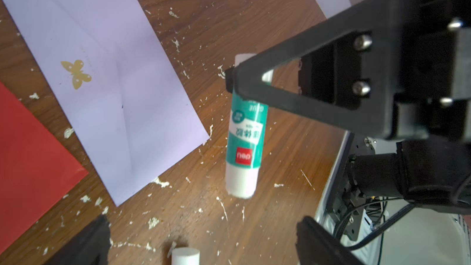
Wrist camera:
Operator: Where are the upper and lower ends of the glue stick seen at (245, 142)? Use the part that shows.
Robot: (250, 91) and (239, 197)
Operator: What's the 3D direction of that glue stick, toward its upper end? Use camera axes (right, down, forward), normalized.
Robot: (0.11, -0.94, -0.33)
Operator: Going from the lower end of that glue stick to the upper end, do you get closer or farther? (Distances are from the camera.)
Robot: Closer.
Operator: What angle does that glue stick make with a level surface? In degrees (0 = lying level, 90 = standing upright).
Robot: 28°.
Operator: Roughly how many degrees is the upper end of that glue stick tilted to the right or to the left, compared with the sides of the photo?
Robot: 6° right.
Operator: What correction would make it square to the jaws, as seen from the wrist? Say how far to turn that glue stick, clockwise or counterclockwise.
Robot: Turn it 4° CCW.
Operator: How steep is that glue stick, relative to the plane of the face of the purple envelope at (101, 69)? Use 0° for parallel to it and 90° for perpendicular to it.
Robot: 28°.
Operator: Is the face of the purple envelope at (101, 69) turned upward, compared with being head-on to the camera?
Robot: Yes.
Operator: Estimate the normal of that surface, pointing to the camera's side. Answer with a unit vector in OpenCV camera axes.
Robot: (0.63, -0.16, -0.76)
